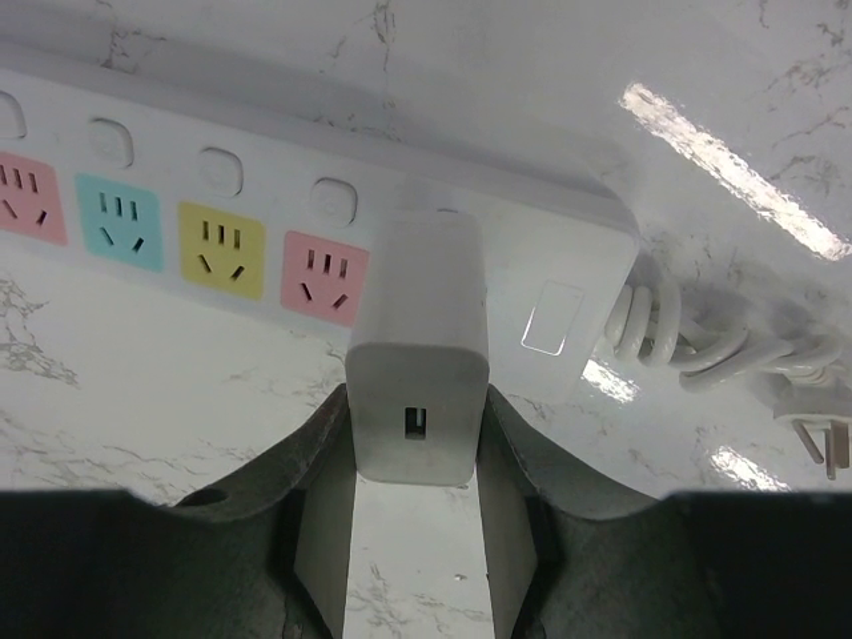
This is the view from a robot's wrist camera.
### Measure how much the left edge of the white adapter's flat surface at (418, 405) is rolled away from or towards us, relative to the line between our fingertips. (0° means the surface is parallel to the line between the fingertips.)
Away by 3°

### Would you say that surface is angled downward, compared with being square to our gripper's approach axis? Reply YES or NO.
NO

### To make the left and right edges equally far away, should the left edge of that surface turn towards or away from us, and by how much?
Turn it towards us by 4°

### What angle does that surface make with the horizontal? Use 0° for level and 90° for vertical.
8°

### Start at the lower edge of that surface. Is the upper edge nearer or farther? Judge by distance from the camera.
Nearer

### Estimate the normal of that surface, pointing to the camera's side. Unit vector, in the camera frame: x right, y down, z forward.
(-0.05, 0.52, -0.85)

